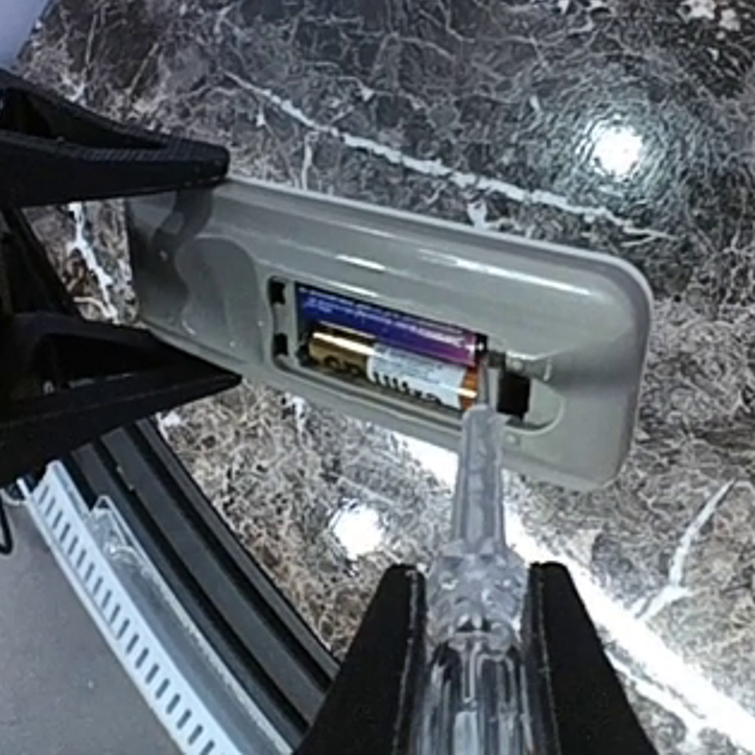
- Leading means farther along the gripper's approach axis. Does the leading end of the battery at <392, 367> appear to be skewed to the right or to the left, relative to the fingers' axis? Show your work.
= Ends: left <306, 338>; right <477, 394>
Axis, right to left (right, down, forward): x=-0.85, y=-0.29, z=0.44
Fingers: x=0.10, y=-0.63, z=0.77
Result: To the left.
